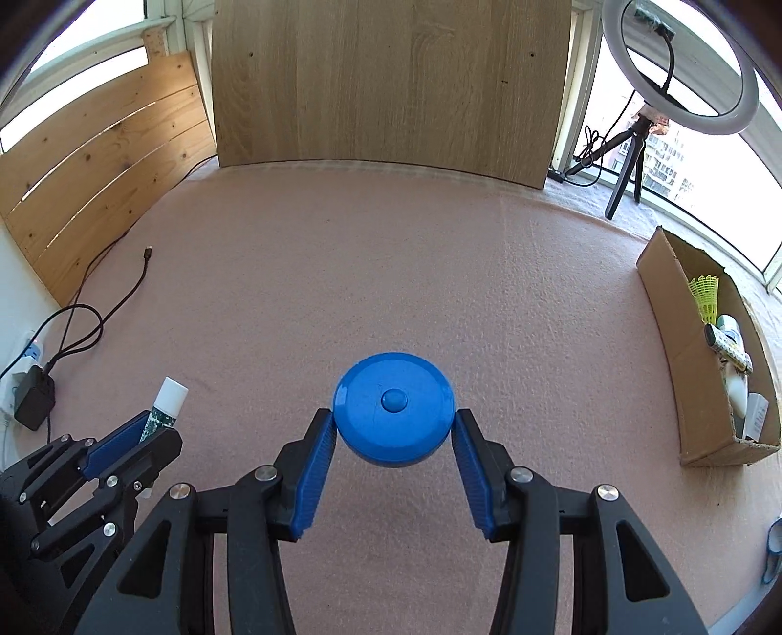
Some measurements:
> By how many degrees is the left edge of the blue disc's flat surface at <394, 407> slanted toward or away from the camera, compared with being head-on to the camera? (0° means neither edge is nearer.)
0 degrees
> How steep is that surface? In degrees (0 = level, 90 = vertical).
1 degree
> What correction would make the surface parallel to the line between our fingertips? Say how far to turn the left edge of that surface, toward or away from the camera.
0 degrees
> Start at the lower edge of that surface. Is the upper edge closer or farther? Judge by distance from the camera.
farther
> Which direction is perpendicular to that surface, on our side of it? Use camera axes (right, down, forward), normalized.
x=-0.01, y=-0.62, z=-0.79
